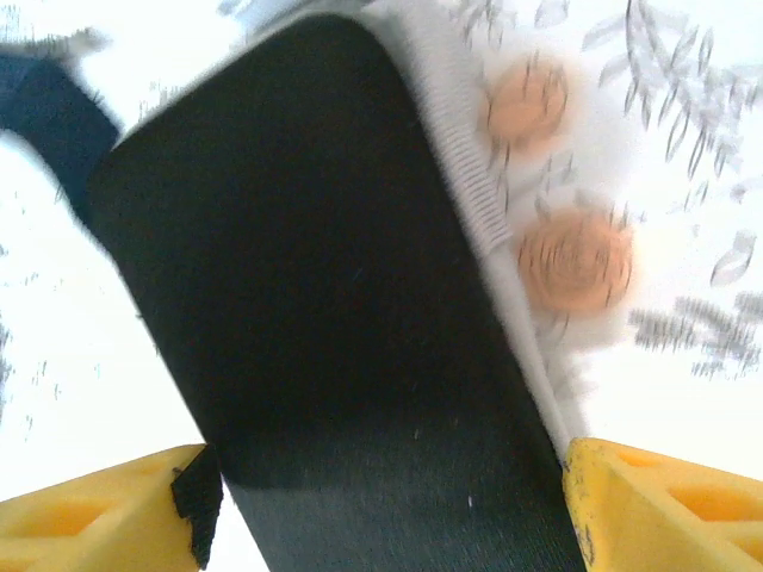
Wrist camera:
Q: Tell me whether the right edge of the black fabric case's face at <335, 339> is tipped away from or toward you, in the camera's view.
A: Toward
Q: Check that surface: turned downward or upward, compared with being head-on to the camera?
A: Down
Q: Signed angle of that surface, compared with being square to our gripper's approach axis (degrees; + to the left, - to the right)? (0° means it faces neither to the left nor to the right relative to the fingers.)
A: 6
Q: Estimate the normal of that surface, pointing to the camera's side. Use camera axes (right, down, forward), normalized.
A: x=-0.10, y=0.19, z=-0.98
